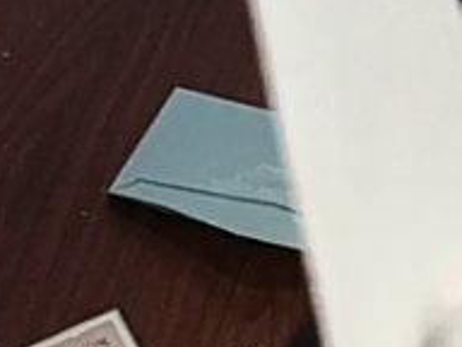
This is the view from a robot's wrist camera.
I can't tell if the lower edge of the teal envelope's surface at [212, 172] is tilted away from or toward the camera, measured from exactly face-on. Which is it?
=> Toward
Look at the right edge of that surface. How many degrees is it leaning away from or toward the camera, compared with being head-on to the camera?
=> 6° toward
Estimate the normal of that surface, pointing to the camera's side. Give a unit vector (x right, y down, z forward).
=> [-0.07, -0.67, -0.74]
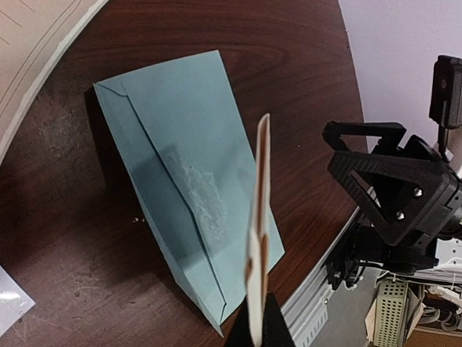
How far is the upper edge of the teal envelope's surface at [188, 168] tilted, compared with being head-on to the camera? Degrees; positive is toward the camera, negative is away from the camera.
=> 0
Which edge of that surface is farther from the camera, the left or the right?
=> Right
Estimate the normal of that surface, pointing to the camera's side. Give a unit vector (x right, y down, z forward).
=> [0.69, 0.02, -0.72]
